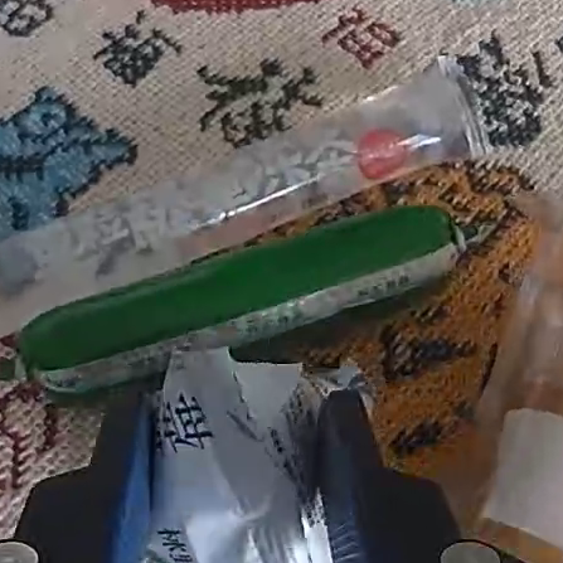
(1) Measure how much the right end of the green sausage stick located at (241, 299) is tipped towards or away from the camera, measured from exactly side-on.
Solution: 7° away from the camera.
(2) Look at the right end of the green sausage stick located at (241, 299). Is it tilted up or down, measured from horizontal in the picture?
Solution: Up.
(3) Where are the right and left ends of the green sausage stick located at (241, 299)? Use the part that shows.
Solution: (460, 224) and (20, 369)
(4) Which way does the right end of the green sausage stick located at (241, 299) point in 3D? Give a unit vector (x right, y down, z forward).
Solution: x=0.93, y=-0.31, z=0.17
